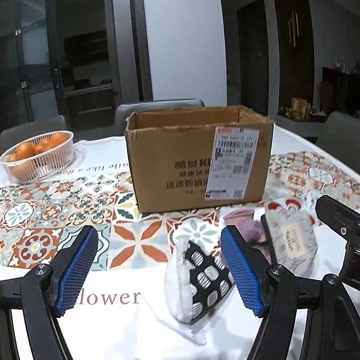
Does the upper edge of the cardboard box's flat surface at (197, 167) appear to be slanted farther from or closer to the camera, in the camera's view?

closer to the camera

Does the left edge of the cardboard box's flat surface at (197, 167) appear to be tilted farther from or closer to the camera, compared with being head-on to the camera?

closer to the camera

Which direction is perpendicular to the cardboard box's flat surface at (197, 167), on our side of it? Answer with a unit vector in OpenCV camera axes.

[0.12, 0.51, -0.85]

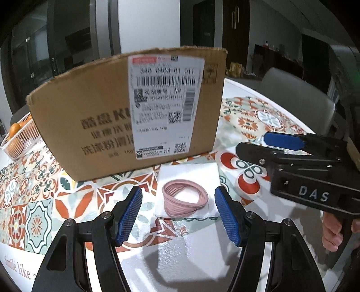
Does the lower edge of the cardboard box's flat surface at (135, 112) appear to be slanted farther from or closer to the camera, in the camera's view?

farther from the camera

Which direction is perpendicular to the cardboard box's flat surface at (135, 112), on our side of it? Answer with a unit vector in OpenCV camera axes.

[0.31, 0.64, -0.71]

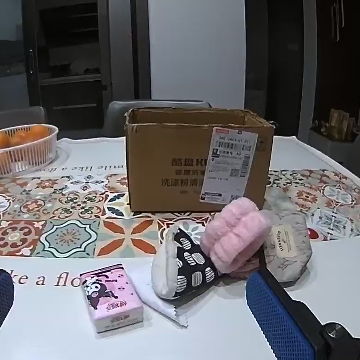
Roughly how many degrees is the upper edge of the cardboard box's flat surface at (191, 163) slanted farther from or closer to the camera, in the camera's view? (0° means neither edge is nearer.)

closer to the camera by 22 degrees

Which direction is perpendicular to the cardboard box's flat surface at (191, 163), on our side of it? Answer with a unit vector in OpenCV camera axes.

[0.08, 0.42, -0.90]

